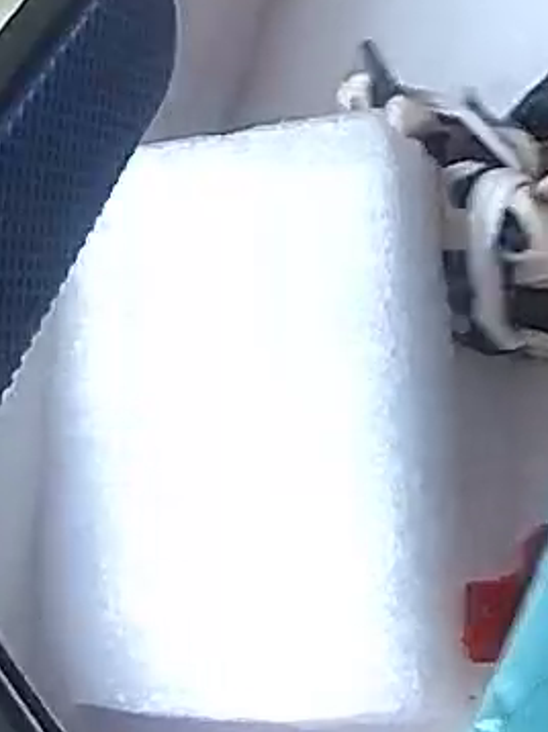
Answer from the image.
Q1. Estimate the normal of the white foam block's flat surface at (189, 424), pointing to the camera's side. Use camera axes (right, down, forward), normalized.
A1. (-0.42, 0.02, -0.91)

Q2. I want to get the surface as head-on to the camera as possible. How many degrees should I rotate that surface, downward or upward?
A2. turn it up by 4 deg

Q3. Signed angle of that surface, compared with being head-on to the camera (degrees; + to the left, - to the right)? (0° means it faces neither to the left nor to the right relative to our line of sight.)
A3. 29

